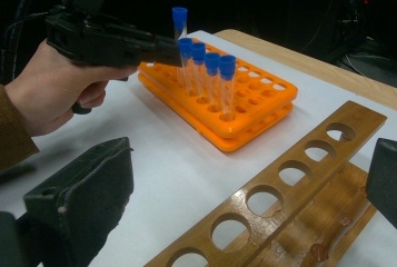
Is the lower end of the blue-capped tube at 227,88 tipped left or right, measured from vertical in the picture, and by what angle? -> 1 degree right.
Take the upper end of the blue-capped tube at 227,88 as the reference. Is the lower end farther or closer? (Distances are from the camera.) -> Farther.
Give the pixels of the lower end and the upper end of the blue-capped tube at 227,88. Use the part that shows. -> 227,120 and 227,55
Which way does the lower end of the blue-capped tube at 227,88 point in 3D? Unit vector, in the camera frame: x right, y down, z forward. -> x=0.10, y=0.67, z=0.74
